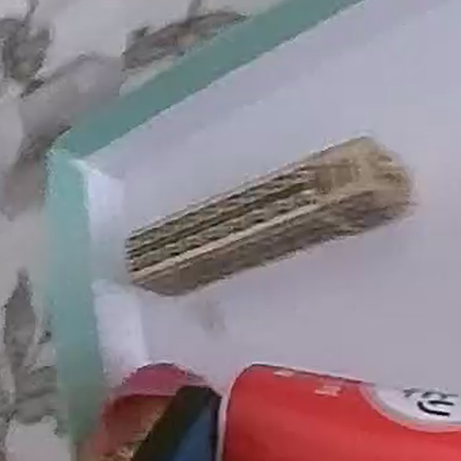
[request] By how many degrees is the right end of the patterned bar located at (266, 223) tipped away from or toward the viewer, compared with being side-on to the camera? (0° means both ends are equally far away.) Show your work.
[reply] Ends: right (406, 169); left (127, 277)
Axis, left to right (right, down, forward): [0.81, -0.31, -0.50]
Result: 29° toward the viewer
